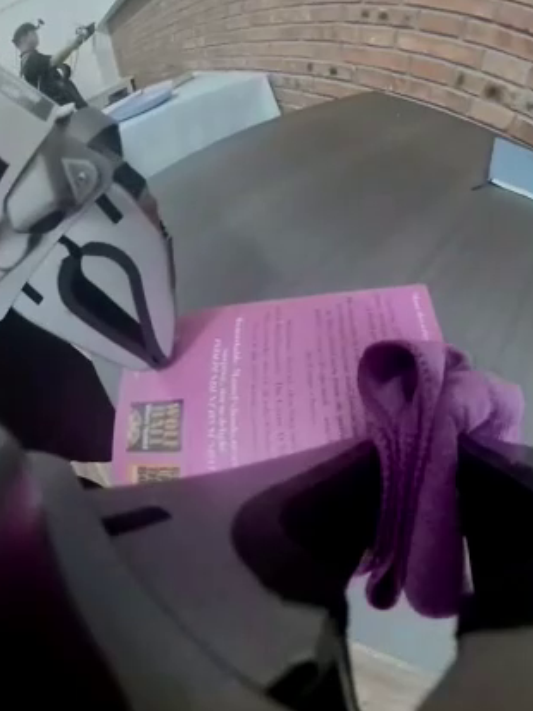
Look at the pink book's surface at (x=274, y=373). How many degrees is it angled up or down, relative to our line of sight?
Up by 20°
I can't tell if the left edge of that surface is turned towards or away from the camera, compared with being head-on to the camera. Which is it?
Away from the camera
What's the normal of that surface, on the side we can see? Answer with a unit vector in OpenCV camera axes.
[-0.33, -0.38, -0.86]
